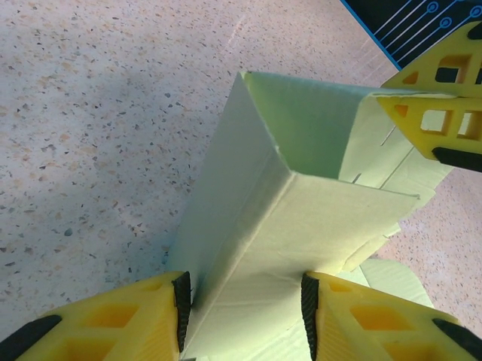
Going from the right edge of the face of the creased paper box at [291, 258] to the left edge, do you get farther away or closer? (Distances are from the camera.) closer
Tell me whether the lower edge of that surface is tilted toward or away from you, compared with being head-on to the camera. away from me
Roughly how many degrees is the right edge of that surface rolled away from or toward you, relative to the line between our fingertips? 18° away from me
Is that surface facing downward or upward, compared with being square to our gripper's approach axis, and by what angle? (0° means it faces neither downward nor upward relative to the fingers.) 16° downward
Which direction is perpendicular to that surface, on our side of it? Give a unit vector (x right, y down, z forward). (0.30, 0.65, -0.70)
